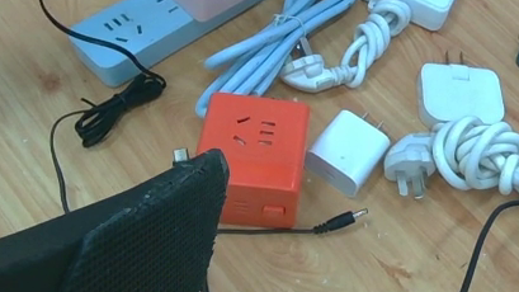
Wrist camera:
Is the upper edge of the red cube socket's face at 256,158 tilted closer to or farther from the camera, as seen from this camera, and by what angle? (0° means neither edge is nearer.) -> Farther by 28 degrees.
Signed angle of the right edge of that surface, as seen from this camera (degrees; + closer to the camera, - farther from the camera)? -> 0
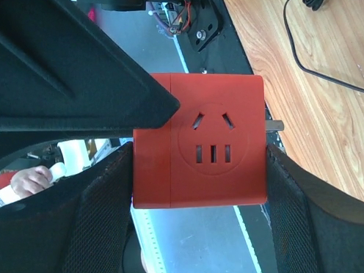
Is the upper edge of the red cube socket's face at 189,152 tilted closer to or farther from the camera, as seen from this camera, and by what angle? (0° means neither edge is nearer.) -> Farther by 2 degrees.
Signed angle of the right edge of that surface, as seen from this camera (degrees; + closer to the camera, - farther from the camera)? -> -1
